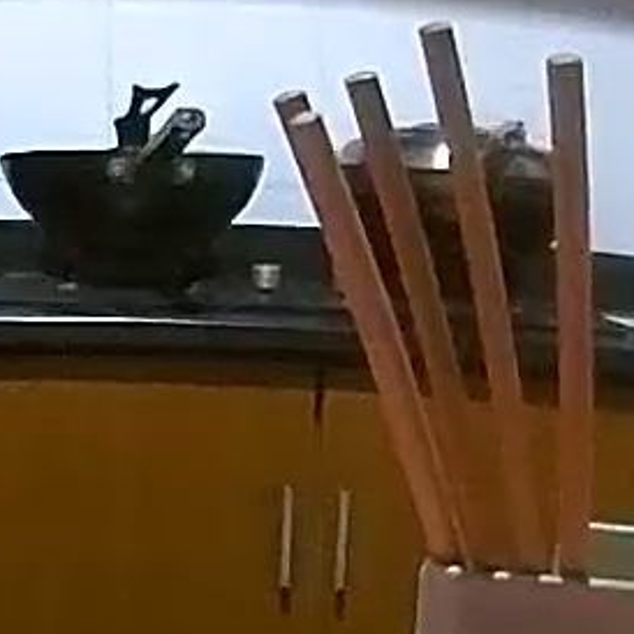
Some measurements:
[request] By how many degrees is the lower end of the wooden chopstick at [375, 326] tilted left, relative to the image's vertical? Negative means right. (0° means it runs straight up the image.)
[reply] -18
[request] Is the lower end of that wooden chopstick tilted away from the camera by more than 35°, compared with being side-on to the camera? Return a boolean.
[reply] false
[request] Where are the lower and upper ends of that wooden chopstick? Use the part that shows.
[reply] [449, 563] and [292, 92]
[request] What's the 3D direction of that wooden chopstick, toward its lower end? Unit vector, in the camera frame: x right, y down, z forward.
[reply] [0.30, 0.89, 0.35]
